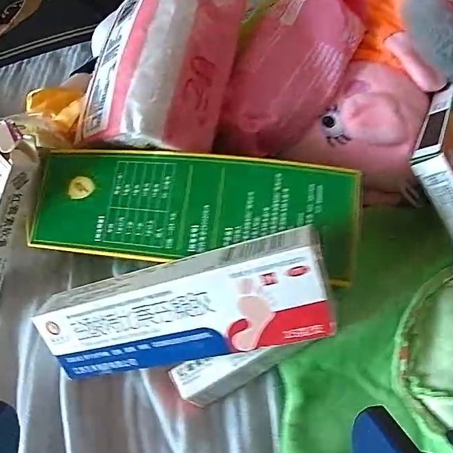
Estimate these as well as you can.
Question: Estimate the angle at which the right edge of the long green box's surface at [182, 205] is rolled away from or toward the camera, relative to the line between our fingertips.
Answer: Toward by 13°

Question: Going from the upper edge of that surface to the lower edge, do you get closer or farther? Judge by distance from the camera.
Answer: Closer

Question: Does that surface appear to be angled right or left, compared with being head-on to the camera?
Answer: Left

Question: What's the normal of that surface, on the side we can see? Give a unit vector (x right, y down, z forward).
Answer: [-0.10, -0.24, -0.97]

